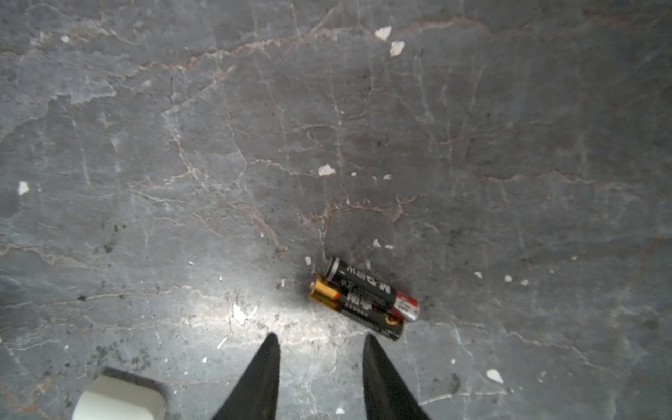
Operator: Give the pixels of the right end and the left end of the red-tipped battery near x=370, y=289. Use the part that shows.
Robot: x=419, y=314 and x=326, y=268
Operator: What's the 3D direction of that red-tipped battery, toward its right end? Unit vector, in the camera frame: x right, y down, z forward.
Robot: [0.91, 0.42, 0.02]
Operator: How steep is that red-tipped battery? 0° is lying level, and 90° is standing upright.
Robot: 4 degrees
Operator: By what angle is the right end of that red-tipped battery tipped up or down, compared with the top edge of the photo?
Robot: 26 degrees down
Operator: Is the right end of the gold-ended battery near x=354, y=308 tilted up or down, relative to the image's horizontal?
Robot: down
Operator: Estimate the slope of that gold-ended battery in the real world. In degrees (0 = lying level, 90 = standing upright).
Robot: 1 degree
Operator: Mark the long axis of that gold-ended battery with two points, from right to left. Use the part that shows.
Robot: x=402, y=331 and x=311, y=286
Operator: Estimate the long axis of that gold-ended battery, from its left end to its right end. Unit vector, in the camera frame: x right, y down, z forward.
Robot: [0.90, 0.42, 0.07]
